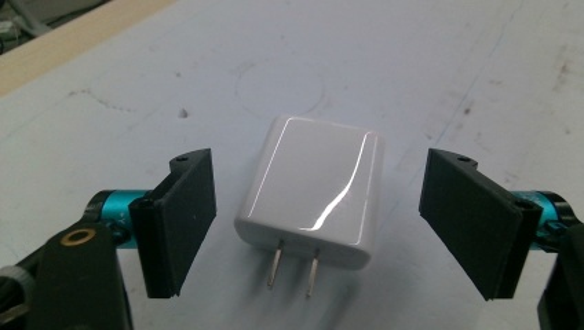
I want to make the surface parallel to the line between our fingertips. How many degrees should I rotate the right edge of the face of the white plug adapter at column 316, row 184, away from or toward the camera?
0 degrees.
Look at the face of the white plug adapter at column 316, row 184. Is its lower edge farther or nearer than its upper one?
Nearer.
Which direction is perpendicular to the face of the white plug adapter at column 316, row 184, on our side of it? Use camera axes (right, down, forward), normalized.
x=0.00, y=-0.54, z=-0.84
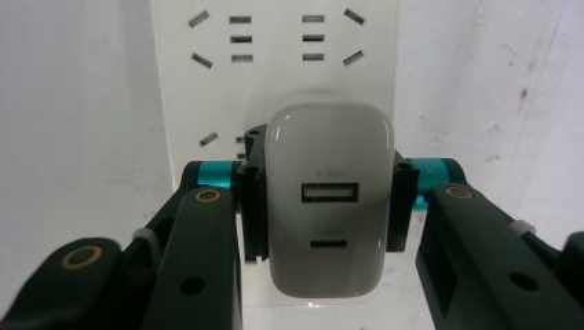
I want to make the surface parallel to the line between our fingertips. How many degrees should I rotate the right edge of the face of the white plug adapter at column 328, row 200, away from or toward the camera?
Turn it 1 degree away from the camera.
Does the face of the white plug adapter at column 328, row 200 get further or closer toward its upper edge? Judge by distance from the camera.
Closer.
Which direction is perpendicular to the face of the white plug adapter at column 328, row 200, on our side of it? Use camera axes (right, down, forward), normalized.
x=-0.01, y=0.27, z=-0.96
